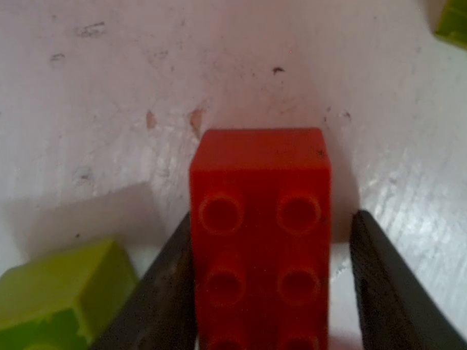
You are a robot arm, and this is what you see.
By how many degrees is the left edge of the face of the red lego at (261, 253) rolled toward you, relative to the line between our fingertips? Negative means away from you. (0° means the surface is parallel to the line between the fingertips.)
0
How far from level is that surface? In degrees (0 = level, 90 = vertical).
4 deg
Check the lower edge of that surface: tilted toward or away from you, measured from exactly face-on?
away
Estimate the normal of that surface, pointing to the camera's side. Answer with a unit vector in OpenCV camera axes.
(-0.11, 0.45, -0.89)
